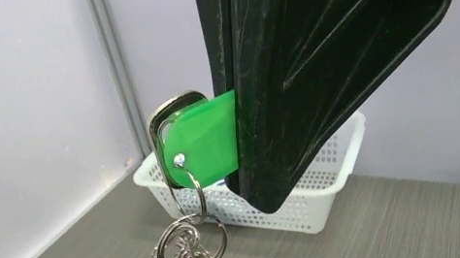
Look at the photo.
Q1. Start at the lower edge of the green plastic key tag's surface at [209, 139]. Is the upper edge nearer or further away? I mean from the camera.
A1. Nearer.

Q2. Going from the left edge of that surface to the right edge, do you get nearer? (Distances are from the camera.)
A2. No.

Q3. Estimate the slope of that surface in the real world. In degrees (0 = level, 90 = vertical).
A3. 86°.

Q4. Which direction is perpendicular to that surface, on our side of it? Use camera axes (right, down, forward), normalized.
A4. [0.69, 0.12, -0.71]

